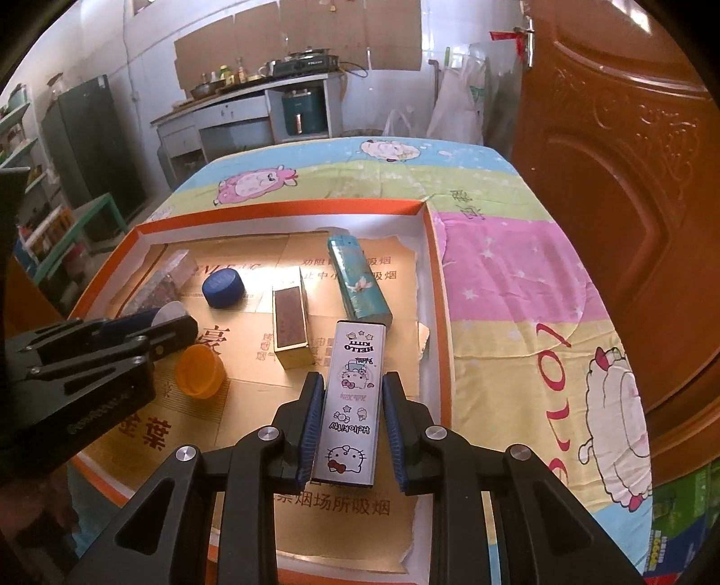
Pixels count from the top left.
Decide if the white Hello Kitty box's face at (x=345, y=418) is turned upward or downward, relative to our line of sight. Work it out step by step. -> Normal (right, down, forward): [0.00, -0.63, -0.78]
Result: Upward.
